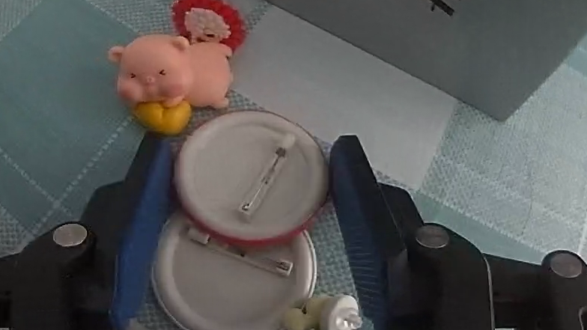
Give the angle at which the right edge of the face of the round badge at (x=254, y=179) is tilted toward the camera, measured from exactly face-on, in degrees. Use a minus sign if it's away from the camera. -1
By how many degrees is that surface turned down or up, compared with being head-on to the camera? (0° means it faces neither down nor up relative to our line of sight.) up by 25 deg
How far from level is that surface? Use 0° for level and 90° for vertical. 8 deg
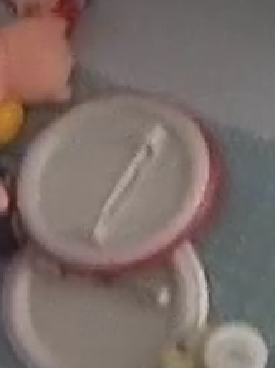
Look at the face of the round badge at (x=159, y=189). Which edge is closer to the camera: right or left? right
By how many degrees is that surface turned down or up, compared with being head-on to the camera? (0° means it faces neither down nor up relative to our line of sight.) up by 26 deg
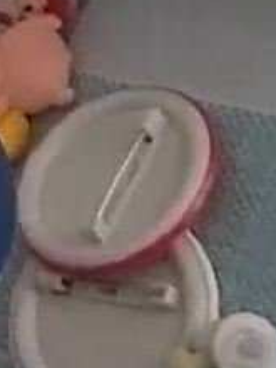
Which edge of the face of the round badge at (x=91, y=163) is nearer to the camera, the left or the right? right
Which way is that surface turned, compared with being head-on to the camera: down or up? up
